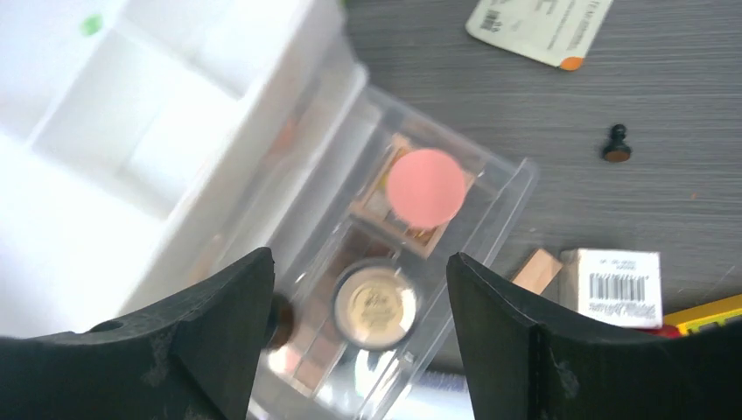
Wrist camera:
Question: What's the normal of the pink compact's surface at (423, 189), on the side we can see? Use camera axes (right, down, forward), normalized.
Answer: x=-0.18, y=-0.11, z=-0.98

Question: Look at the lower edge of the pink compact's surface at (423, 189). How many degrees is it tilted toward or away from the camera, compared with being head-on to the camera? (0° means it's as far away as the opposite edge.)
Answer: 9° toward

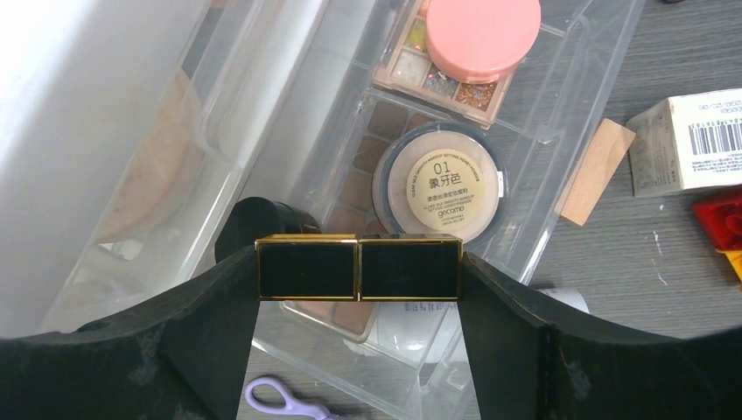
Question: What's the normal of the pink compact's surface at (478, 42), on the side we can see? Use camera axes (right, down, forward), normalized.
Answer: x=-0.07, y=-0.01, z=-1.00

